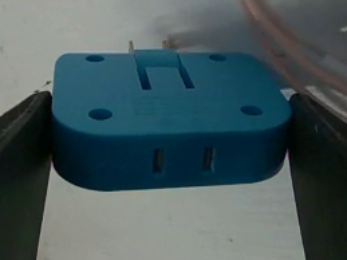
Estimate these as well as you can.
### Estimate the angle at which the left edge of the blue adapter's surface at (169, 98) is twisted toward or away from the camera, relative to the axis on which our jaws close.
Toward the camera by 4°.

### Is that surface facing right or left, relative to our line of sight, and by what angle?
Right by 7°.

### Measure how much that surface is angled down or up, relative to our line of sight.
Up by 63°.

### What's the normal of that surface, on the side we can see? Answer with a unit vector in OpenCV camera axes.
(0.06, -0.86, -0.50)

